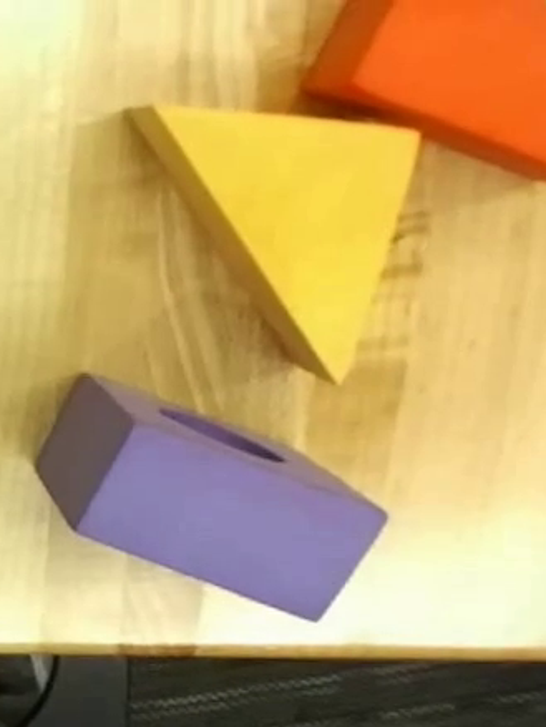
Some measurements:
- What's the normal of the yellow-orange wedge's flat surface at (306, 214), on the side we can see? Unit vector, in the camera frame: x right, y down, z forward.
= (0.26, 0.21, -0.94)
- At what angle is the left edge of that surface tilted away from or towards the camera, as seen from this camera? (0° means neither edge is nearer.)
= towards by 16 deg
